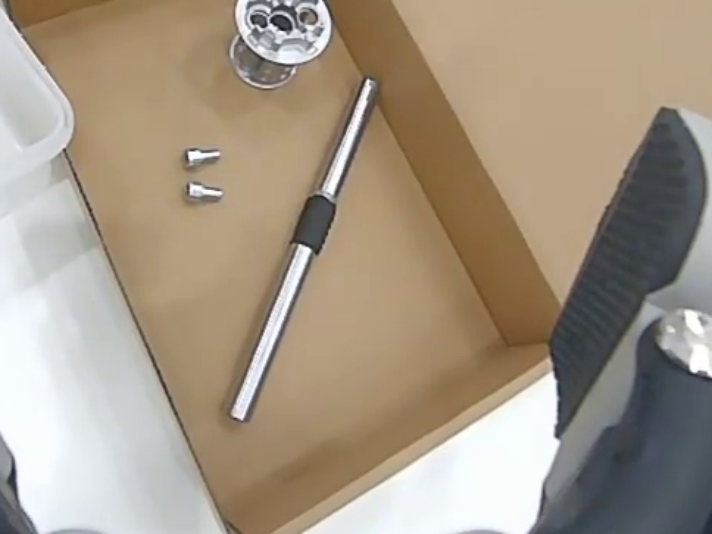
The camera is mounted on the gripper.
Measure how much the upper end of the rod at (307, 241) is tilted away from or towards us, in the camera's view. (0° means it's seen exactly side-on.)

Away by 15 degrees

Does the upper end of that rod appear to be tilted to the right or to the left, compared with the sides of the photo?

Right

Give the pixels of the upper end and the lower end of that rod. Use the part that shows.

(372, 78) and (235, 421)

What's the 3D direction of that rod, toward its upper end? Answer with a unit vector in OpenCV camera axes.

x=0.35, y=-0.91, z=0.23

